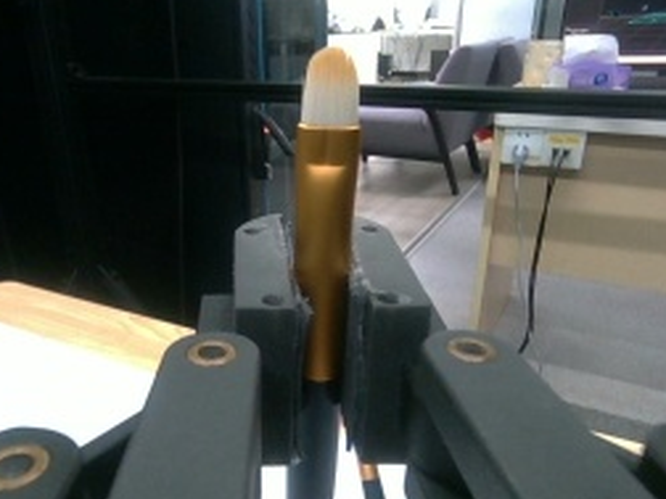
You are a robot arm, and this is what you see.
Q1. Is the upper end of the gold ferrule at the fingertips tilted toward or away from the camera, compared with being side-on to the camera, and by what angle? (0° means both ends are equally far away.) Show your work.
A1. Ends: upper x=325, y=125; lower x=326, y=381
Axis, lower to upper (right, down, forward): x=-0.01, y=-1.00, z=-0.07
Result: 5° toward the camera

